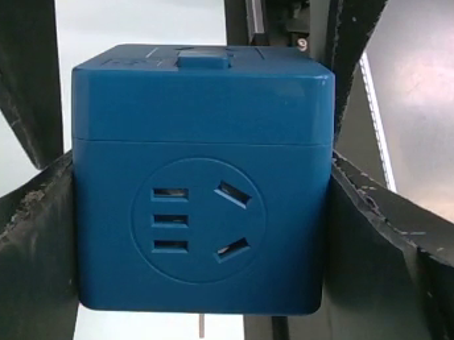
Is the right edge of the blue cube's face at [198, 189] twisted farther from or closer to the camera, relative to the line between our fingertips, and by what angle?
closer by 2°
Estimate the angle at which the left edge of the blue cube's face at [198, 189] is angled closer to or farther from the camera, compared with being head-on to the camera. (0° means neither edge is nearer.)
farther by 4°
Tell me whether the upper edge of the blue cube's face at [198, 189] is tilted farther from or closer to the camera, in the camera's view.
closer
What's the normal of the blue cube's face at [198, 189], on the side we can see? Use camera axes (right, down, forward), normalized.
x=-0.01, y=0.28, z=-0.96
